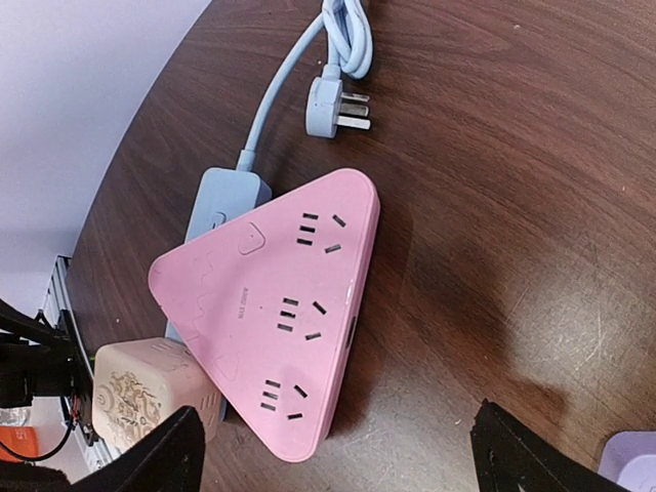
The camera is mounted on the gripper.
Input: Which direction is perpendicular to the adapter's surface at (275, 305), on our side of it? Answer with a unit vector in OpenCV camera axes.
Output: x=-0.18, y=-0.14, z=-0.97
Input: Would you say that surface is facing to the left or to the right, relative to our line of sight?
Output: Left.
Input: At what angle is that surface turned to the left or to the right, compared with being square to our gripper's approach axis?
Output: Left by 10°.
